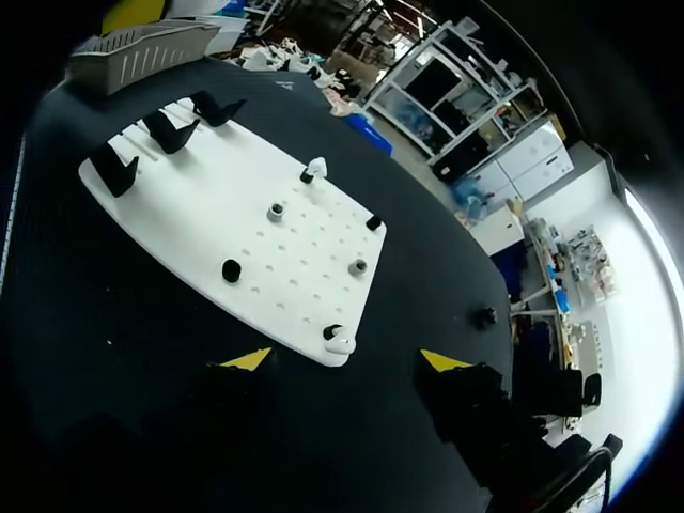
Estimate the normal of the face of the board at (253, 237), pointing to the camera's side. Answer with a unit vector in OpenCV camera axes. x=0.51, y=-0.42, z=-0.75
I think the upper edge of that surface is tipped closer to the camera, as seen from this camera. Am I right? No
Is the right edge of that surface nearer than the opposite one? No
